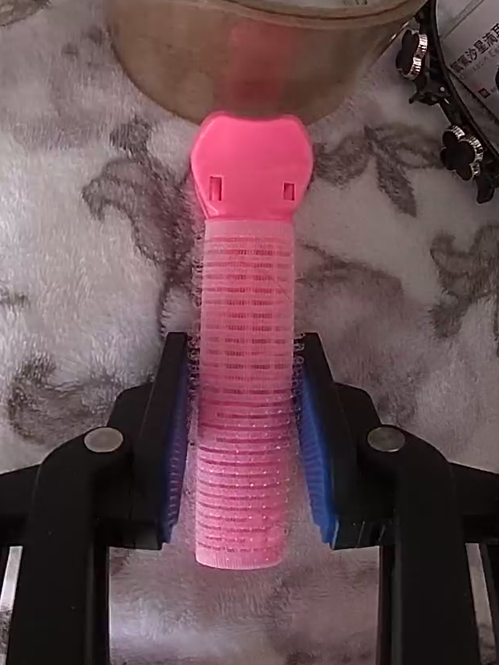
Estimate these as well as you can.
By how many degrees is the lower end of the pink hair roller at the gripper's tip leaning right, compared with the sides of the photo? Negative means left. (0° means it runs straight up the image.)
-1
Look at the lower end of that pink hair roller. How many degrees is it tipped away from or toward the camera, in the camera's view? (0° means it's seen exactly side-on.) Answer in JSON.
{"direction": "away", "degrees": 5}
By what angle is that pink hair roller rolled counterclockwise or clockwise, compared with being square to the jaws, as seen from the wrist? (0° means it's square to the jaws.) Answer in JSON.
{"direction": "clockwise", "degrees": 1}
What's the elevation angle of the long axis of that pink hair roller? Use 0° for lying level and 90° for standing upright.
2°
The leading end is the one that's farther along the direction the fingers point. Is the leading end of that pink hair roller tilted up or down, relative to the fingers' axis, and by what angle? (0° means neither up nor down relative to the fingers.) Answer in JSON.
{"direction": "up", "degrees": 64}
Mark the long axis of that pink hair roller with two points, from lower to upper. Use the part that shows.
(241, 569) and (251, 113)
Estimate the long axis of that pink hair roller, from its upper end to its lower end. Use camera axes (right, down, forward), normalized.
x=-0.02, y=1.00, z=0.05
